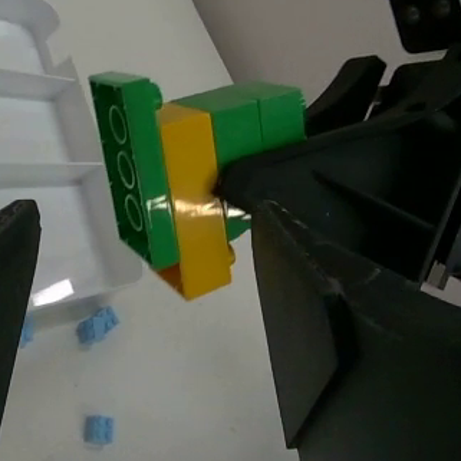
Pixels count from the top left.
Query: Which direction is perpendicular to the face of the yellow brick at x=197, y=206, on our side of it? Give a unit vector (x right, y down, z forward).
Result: [0.47, 0.29, -0.83]
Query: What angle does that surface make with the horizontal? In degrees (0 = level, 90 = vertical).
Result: 47 deg
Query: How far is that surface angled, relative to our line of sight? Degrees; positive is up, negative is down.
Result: -16
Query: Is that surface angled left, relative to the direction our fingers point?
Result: Nope
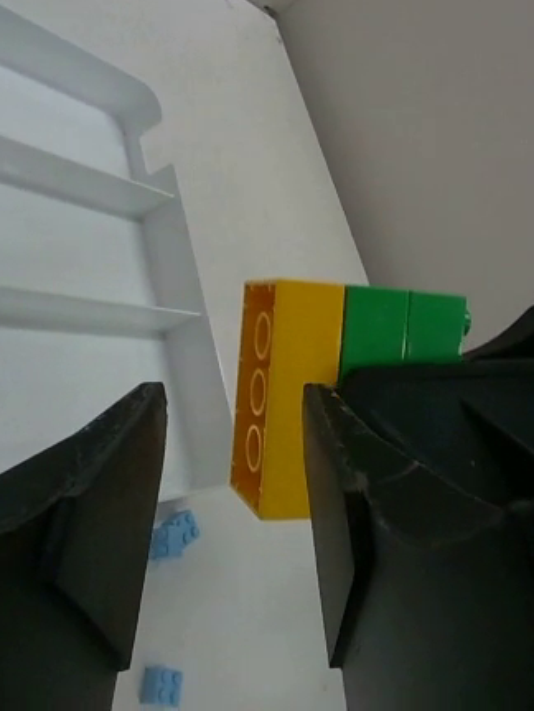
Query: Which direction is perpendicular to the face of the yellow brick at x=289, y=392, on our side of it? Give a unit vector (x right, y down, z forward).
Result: [0.28, 0.10, -0.95]
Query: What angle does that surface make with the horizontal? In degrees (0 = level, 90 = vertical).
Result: 47 deg
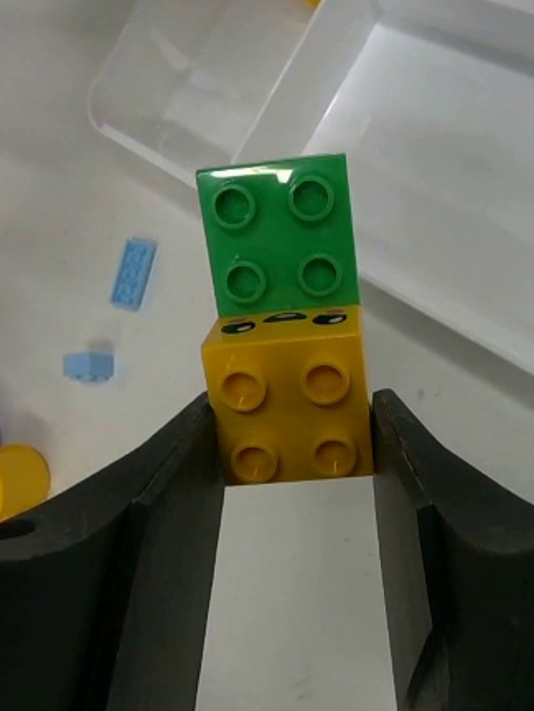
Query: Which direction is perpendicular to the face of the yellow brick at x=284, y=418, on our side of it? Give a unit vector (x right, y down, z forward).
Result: [-0.13, 0.27, -0.95]
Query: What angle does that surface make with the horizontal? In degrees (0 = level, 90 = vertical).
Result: 31 deg
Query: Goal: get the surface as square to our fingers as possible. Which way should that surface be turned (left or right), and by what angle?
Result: Turn it right by 3 deg
